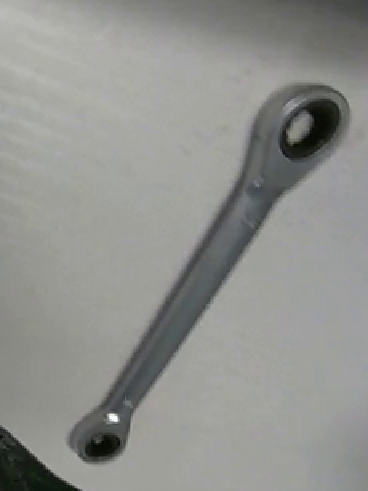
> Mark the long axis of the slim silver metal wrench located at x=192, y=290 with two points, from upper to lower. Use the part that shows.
x=324, y=85 and x=84, y=459
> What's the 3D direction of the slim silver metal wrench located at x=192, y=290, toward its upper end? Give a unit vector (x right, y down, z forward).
x=0.46, y=-0.85, z=-0.25
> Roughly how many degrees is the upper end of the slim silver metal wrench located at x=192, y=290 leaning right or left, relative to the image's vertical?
33 degrees right.
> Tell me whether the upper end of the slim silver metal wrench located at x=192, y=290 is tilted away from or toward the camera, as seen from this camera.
Toward.
